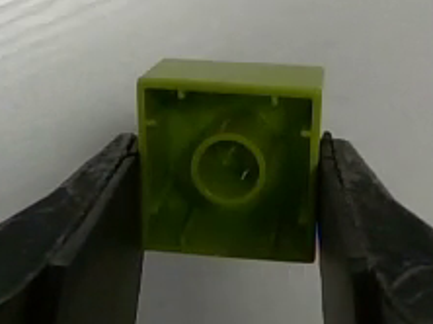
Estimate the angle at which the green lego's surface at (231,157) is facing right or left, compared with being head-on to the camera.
left by 10 degrees

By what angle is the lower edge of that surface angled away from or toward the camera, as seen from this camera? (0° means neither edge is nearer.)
away from the camera by 23 degrees

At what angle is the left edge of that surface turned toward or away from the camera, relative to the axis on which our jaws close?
away from the camera by 6 degrees

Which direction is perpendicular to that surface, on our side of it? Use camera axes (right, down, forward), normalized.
(-0.17, 0.40, -0.90)

